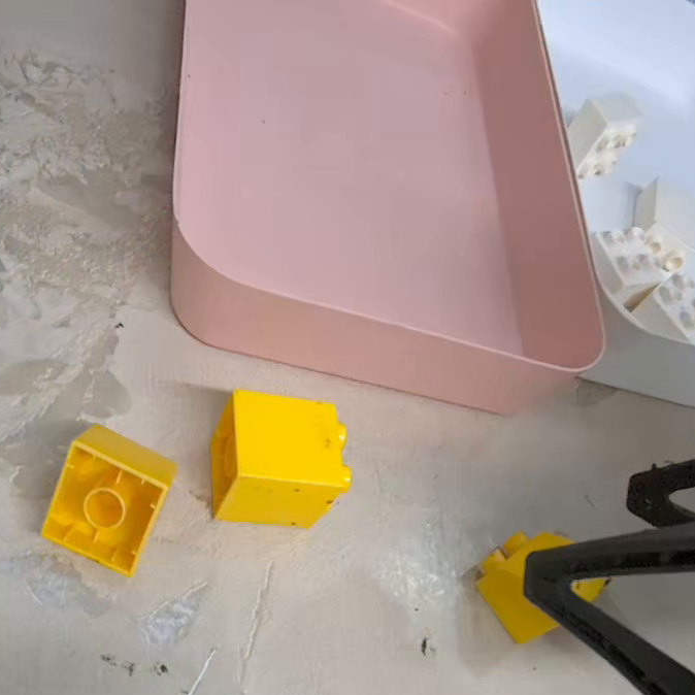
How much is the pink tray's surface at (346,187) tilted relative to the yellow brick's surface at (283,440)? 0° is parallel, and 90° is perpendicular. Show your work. Normal (right, down, forward): x=0.41, y=-0.60, z=-0.69
Other normal: x=0.41, y=-0.60, z=-0.69
Result: 0°
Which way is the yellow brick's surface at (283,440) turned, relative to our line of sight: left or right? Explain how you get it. Normal (right, down, forward): x=0.41, y=-0.60, z=-0.69
Result: right
